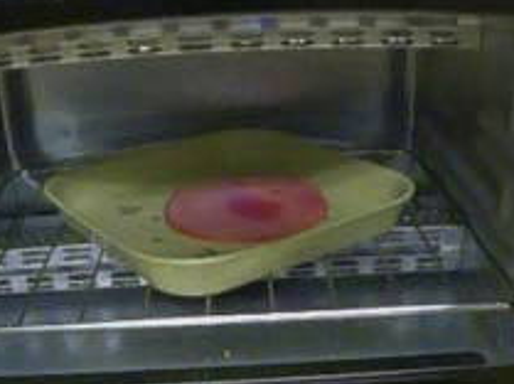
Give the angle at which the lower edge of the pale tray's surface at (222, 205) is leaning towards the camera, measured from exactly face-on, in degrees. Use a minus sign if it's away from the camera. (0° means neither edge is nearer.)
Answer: 63
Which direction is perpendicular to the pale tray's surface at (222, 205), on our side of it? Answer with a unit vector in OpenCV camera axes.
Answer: [-0.05, -0.90, -0.44]
